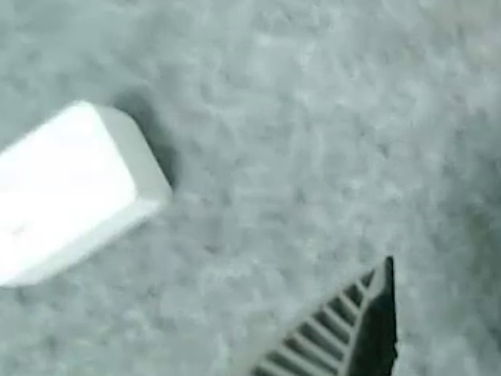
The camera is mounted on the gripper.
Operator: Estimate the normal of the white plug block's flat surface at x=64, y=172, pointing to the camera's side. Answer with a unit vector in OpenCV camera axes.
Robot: [-0.43, -0.12, -0.89]
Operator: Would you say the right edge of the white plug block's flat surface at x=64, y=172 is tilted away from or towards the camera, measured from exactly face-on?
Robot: towards
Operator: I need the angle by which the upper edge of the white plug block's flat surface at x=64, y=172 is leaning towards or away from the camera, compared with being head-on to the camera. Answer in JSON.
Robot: {"direction": "away", "degrees": 11}
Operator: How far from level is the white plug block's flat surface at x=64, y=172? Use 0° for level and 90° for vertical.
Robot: 4°
